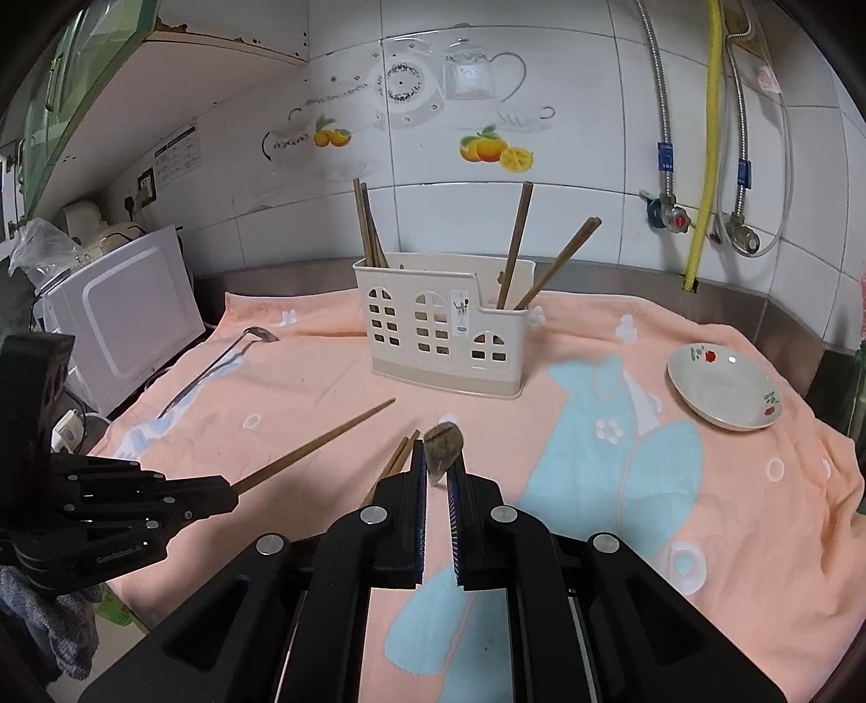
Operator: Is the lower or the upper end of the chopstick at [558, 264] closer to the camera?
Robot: Upper.
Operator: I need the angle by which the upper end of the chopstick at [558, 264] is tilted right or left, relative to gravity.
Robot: 31° right.
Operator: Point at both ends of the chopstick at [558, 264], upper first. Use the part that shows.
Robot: [598, 217] and [517, 310]
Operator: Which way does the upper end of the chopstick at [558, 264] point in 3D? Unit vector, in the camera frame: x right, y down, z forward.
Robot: x=0.31, y=-0.47, z=-0.83
